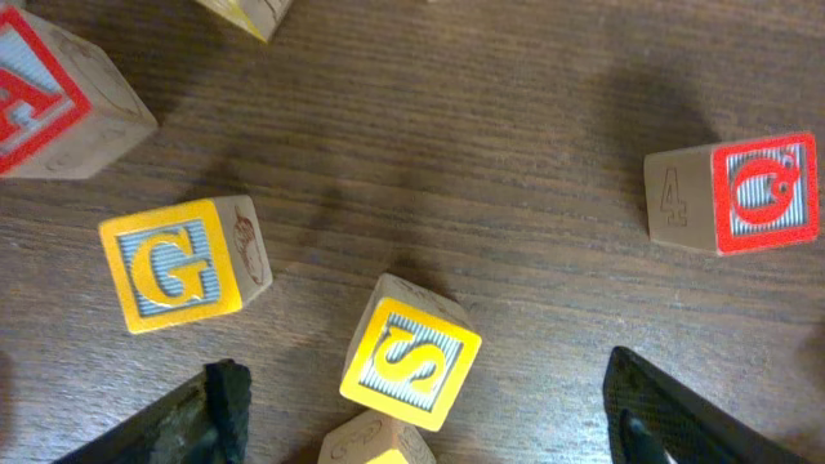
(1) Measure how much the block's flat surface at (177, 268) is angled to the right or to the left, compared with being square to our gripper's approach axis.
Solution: right by 3 deg
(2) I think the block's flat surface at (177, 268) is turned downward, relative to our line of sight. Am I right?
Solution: yes
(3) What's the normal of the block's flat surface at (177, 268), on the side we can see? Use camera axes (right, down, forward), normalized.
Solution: [0.05, 0.10, -0.99]
